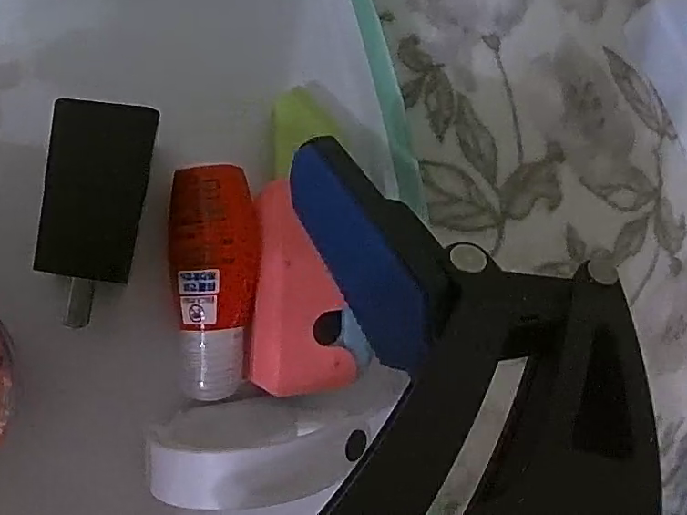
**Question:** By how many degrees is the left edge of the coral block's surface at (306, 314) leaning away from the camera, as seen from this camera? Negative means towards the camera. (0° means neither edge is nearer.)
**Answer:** -16

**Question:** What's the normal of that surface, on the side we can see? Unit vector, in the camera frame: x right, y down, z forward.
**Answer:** [0.33, -0.08, -0.94]

